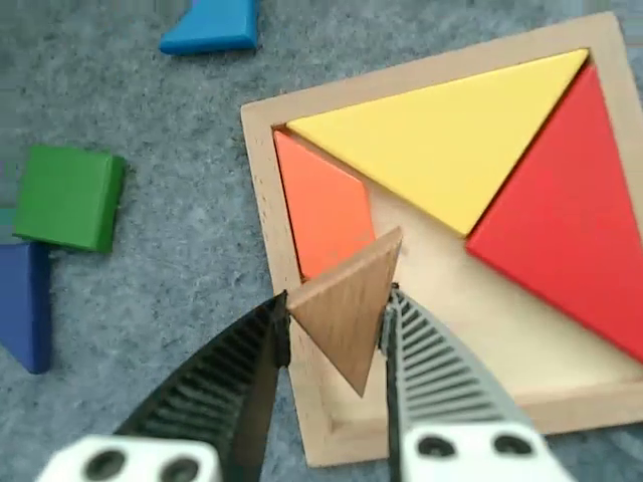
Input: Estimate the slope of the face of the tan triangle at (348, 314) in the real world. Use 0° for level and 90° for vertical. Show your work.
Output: Normal (right, down, forward): [0.12, 0.35, -0.93]
Up: [-0.15, -0.06, -0.99]
Result: 28°
